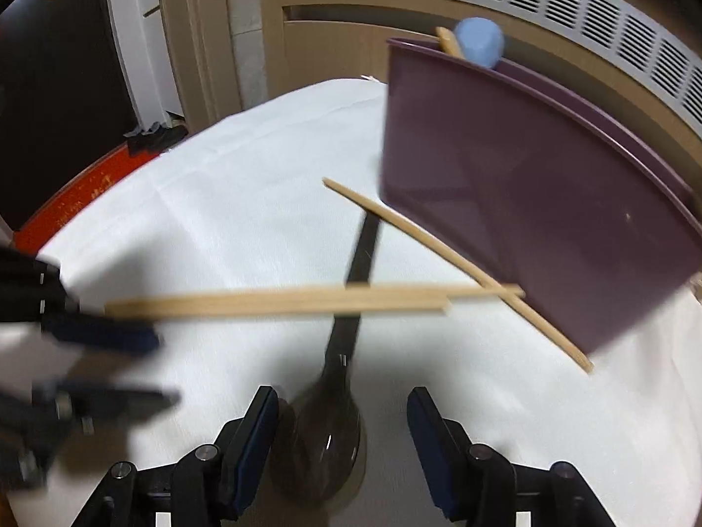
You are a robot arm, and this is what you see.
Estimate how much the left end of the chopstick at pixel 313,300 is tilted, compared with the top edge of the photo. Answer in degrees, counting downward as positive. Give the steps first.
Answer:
Ends: left 105,314; right 522,292
Result: 3
